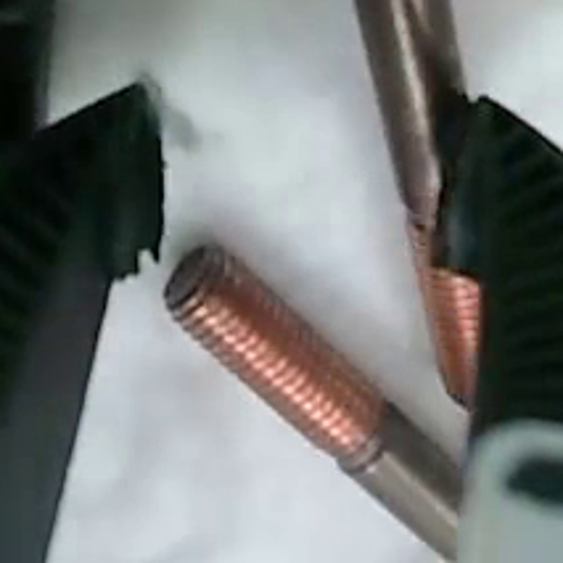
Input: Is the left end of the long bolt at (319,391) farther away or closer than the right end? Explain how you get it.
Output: Ends: left (180,263); right (473,532)
Axis, right to left (right, down, forward): x=-0.65, y=-0.59, z=-0.48
Result: closer
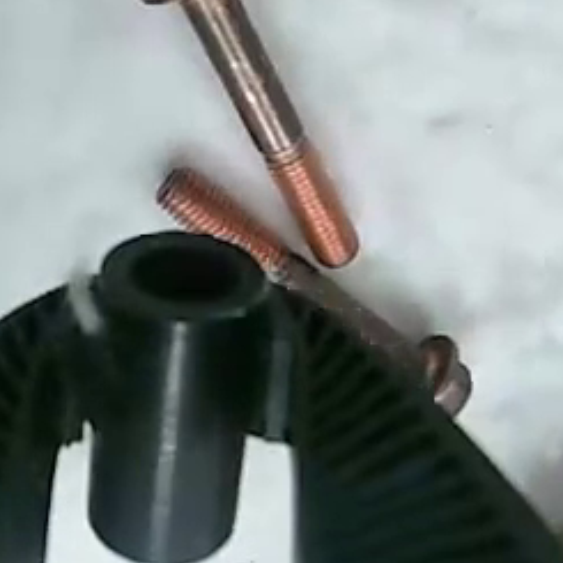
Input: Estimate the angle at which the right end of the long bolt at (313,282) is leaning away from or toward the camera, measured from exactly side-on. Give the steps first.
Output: Ends: right (472,392); left (164,179)
Axis, left to right (right, down, forward): x=0.75, y=0.51, z=0.41
Result: 27° away from the camera
